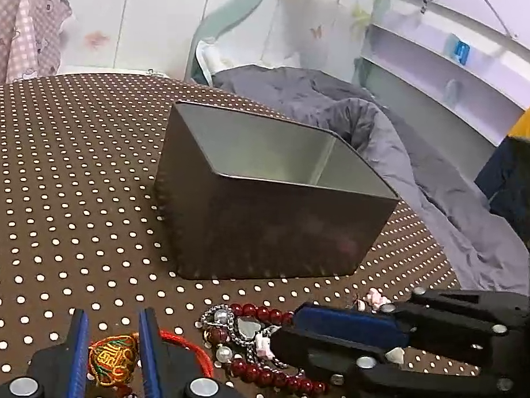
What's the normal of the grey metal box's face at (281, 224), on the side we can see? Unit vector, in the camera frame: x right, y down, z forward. [0.39, 0.60, -0.70]
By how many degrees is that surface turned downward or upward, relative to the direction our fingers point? 26 degrees down.
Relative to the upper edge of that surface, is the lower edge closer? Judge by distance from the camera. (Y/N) N
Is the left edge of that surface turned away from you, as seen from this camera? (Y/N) N
